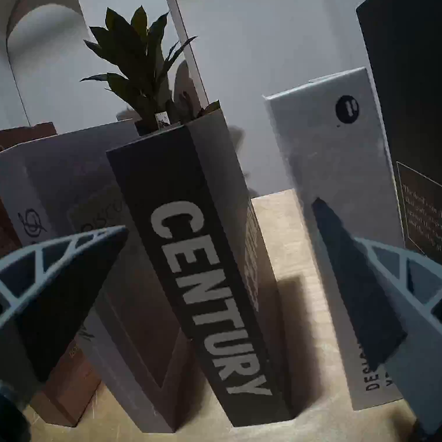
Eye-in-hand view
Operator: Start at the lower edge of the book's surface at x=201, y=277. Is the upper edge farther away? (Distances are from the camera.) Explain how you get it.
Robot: Normal (right, down, forward): (-0.10, 0.43, -0.90)
Result: No.
